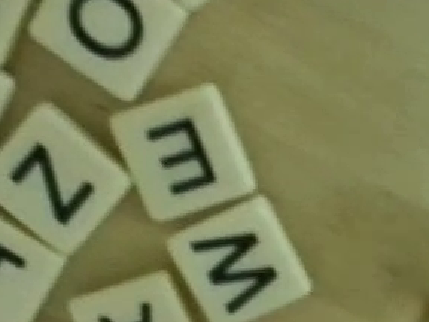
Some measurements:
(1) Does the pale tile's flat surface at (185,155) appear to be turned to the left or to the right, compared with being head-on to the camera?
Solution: left
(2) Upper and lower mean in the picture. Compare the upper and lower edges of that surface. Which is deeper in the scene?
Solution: lower
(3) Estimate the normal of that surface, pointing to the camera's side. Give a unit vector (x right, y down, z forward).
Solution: x=-0.19, y=0.18, z=-0.96
